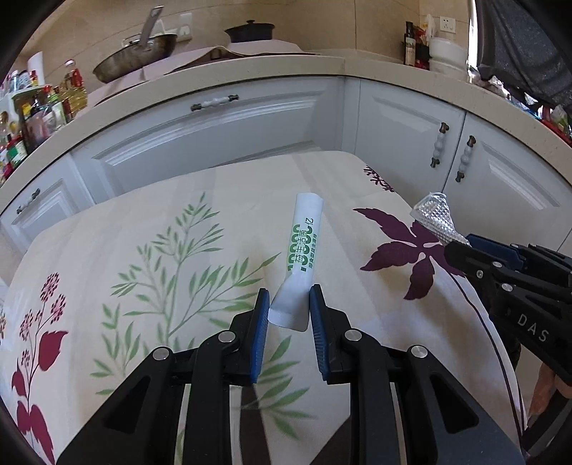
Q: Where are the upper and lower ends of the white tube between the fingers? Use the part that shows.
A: (x=309, y=192) and (x=288, y=329)
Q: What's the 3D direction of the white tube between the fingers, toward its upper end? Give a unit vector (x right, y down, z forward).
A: (0.17, -0.83, 0.54)
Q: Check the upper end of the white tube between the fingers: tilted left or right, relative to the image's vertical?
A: right
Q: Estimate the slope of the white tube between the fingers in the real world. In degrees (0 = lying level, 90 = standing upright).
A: 12 deg
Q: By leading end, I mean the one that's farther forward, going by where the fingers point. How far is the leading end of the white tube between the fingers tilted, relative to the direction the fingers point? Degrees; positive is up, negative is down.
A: 44
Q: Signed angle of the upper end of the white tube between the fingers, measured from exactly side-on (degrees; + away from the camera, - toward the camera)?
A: 29
